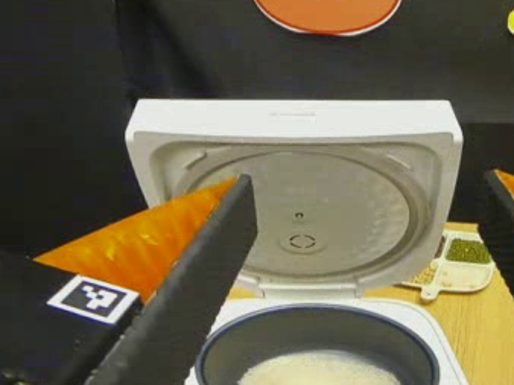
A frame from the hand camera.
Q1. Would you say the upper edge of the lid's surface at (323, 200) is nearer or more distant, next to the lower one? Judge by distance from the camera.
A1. nearer

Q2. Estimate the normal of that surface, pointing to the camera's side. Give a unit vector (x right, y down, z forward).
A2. (-0.11, 0.75, -0.66)

